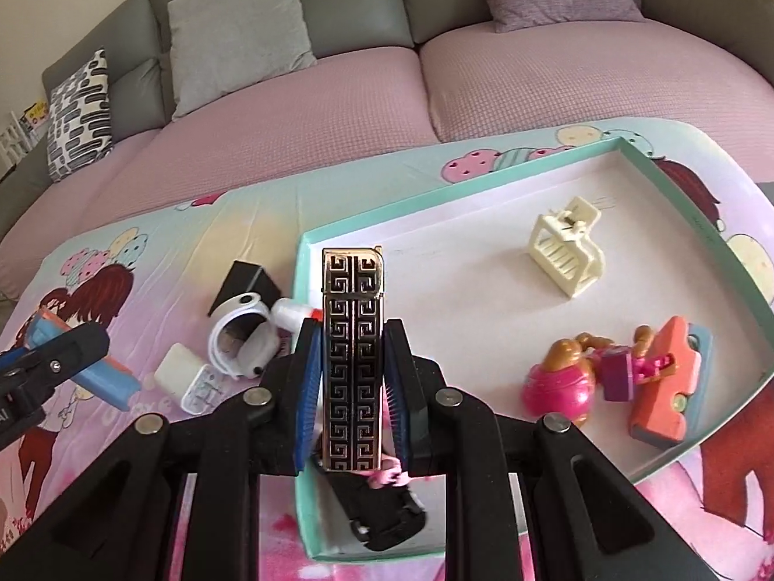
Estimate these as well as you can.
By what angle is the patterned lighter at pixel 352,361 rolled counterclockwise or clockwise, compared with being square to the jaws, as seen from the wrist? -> 1 degree CW.
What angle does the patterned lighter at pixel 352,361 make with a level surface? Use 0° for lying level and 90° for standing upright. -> 28 degrees.
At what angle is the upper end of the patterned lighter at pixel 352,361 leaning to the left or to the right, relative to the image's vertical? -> 1 degree right.
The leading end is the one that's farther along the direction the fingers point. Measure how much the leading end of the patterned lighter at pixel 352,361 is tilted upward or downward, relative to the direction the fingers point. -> 58 degrees up.
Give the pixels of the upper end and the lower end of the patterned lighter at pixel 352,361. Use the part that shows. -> 353,247 and 350,474
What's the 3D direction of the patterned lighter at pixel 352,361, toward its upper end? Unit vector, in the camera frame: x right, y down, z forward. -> (-0.01, -0.99, 0.14)
